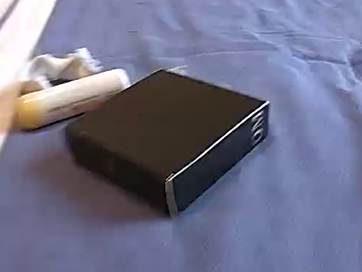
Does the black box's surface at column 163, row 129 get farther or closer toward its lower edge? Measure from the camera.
closer

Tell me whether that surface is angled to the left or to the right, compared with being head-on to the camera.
left

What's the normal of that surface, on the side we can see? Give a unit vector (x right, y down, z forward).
[-0.10, -0.82, -0.57]

